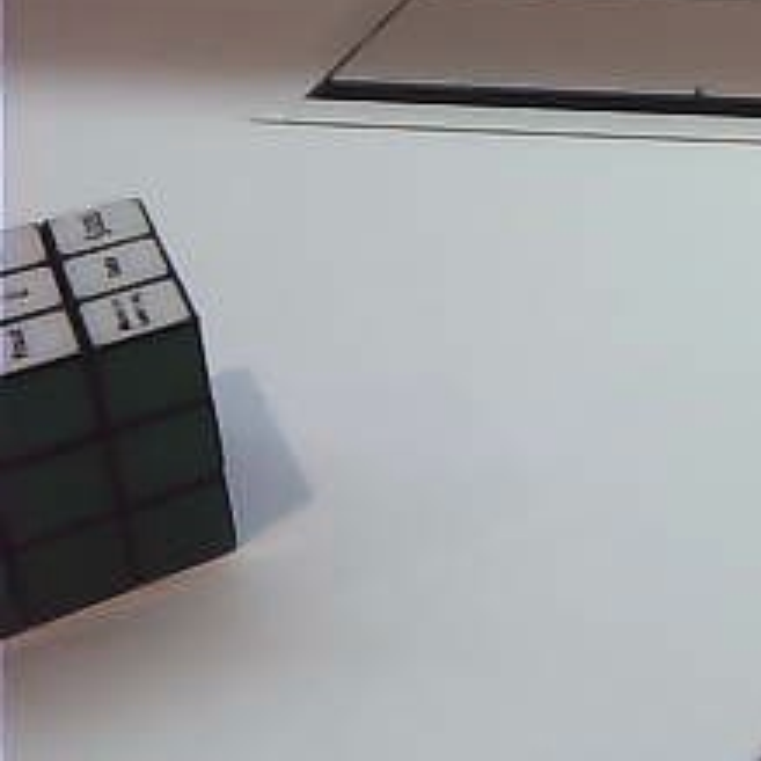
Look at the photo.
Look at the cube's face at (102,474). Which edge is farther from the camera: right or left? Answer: right
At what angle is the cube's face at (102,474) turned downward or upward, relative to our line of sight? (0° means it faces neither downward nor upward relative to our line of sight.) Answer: down by 32 deg
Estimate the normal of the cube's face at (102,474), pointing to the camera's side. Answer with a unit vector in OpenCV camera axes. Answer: x=0.34, y=0.49, z=-0.81
